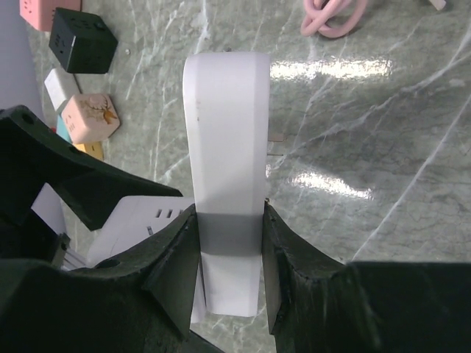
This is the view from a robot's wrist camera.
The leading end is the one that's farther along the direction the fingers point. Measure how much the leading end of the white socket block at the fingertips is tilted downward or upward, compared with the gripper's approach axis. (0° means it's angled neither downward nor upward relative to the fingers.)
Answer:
Up by 69°.
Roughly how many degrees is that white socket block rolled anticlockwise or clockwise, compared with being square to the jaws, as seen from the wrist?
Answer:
0°.
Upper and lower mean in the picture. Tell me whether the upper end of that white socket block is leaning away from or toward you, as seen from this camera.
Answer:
Toward.
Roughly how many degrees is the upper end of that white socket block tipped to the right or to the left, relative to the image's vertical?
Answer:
Left by 2°.
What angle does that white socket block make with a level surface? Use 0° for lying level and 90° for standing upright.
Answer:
10°.
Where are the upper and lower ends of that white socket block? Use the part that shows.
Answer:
[224, 52] and [232, 317]
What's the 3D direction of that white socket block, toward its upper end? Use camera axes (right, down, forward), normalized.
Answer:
[-0.01, -0.87, -0.50]
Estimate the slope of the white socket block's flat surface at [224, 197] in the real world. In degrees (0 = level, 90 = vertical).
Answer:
34°.
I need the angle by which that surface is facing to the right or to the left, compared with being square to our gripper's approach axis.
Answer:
Left by 4°.
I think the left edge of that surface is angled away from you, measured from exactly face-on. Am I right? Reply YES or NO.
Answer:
YES
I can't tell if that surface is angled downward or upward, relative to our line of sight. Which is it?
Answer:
Down.
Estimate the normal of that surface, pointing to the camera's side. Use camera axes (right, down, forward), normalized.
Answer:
[-0.09, 0.50, -0.86]
